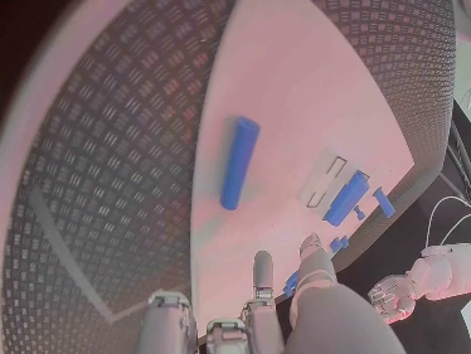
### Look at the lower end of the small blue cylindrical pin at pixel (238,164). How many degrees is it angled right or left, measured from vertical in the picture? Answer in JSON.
{"direction": "left", "degrees": 15}

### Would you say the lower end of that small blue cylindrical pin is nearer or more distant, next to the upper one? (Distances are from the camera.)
More distant.

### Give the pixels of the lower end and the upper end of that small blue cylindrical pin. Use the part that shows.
(227,209) and (251,120)

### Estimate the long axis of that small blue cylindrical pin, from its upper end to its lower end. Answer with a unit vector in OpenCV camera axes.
(-0.24, 0.82, 0.52)

